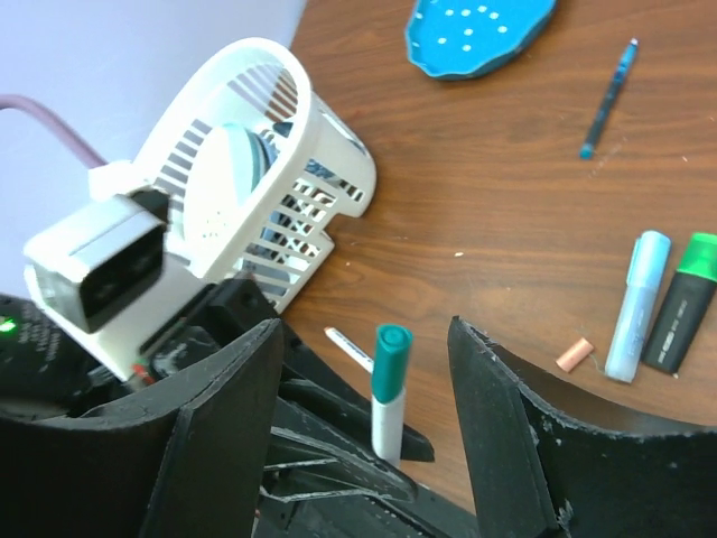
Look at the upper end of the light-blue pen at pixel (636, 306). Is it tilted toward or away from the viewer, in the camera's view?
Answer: Away
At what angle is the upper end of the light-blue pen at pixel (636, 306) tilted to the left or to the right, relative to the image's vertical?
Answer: Right by 14 deg
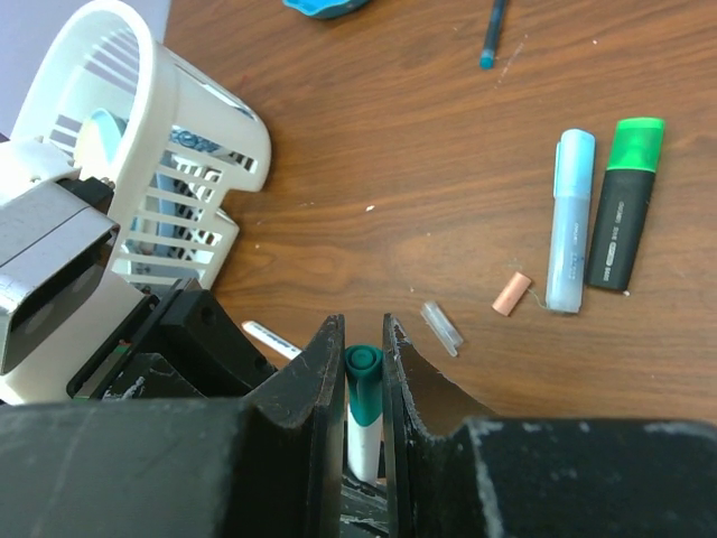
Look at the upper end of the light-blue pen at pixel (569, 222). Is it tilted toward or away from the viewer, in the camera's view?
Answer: Away
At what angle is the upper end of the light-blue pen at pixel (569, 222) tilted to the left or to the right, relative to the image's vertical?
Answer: Right by 4 deg
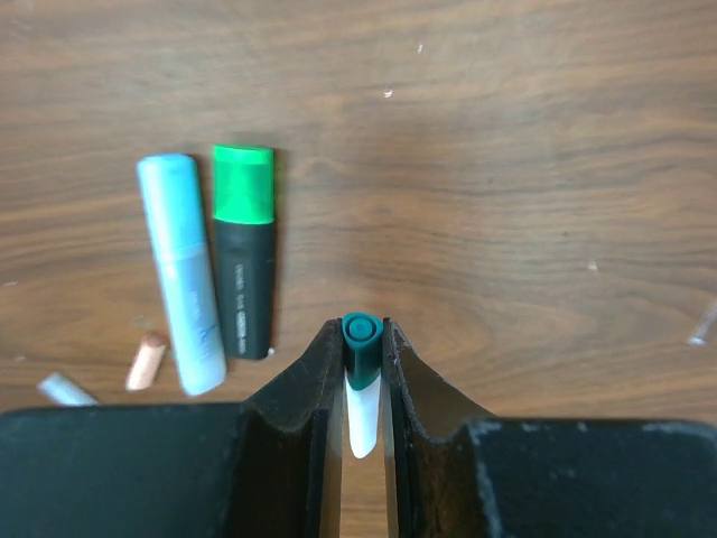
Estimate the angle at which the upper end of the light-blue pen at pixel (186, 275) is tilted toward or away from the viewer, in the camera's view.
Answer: Toward by 19 deg
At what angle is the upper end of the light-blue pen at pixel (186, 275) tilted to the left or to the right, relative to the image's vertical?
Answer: Left by 9 deg
